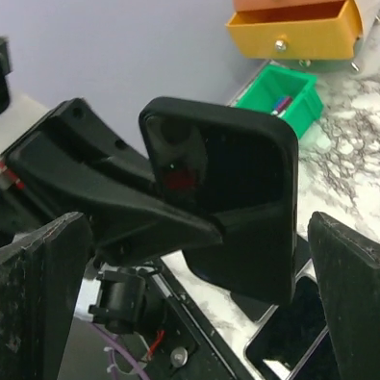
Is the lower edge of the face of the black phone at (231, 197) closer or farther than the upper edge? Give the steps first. Normal (right, down, forward): (-0.42, 0.68, -0.60)
Result: farther
